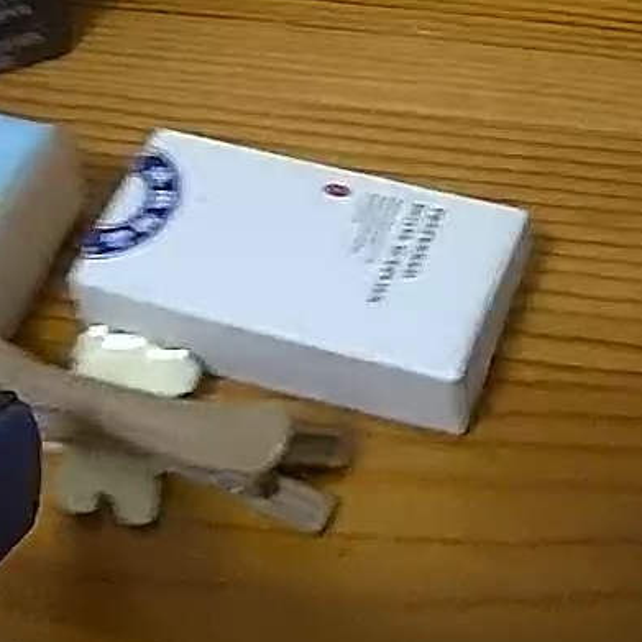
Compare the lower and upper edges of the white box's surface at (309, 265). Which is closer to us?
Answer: Lower.
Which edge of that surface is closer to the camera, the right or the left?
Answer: Right.
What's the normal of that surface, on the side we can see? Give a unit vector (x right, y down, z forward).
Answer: (-0.14, -0.55, -0.83)
